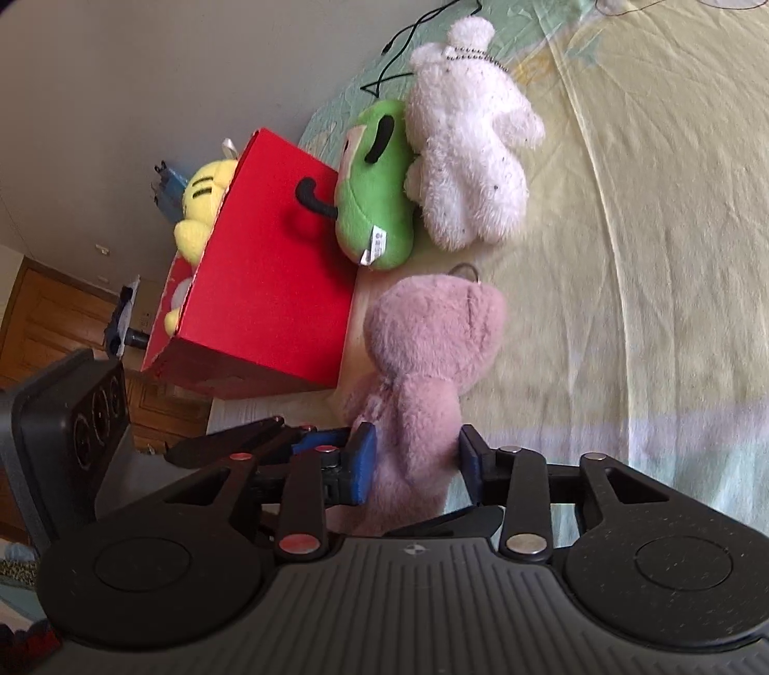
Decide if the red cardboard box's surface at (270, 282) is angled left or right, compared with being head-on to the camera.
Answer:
right
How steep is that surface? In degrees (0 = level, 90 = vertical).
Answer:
89°
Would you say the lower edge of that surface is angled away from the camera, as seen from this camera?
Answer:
no
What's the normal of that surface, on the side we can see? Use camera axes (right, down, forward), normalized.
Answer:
x=0.65, y=-0.16, z=-0.74
